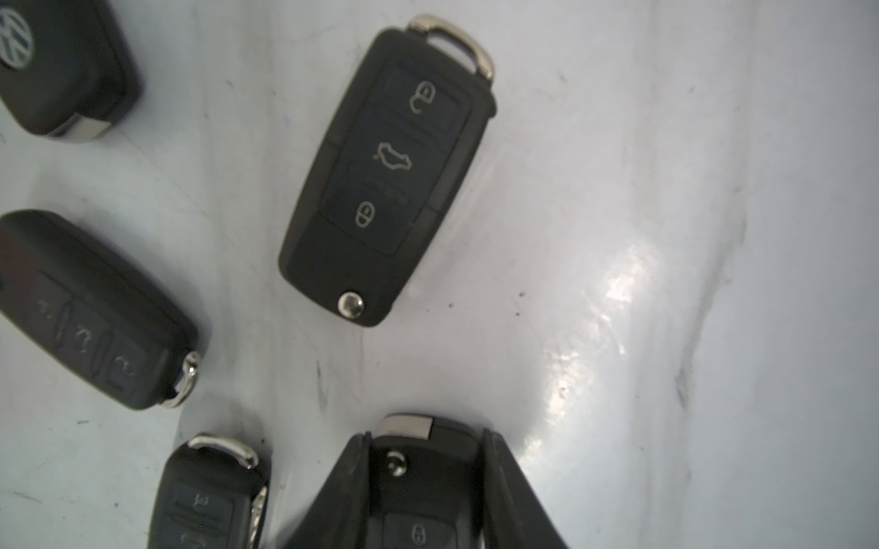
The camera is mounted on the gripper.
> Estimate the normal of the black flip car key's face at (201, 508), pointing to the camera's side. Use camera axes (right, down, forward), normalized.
[-0.08, 0.14, -0.99]
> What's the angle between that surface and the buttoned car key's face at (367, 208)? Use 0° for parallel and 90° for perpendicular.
5 degrees
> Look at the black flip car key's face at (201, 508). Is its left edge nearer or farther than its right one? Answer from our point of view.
farther
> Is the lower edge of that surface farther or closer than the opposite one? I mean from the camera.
farther
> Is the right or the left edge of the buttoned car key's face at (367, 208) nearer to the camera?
right
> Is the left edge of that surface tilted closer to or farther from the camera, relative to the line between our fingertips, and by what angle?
6 degrees farther
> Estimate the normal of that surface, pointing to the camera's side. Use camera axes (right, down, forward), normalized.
[-0.07, 0.22, -0.97]
